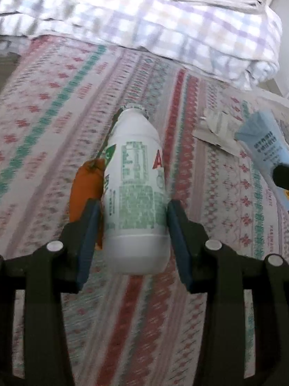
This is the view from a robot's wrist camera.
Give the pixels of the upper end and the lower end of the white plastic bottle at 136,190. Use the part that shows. 131,104 and 140,275
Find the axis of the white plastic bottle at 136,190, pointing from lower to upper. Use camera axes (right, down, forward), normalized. x=-0.07, y=-0.94, z=0.33
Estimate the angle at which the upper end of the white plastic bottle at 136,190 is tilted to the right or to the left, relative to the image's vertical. To the left by 3 degrees.
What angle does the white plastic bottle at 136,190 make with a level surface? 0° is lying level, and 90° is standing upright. 5 degrees.
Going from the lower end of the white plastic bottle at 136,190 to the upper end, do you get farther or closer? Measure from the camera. Farther.
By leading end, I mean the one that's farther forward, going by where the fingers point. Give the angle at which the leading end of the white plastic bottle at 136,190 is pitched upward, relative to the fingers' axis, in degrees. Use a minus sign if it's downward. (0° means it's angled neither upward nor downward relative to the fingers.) 44
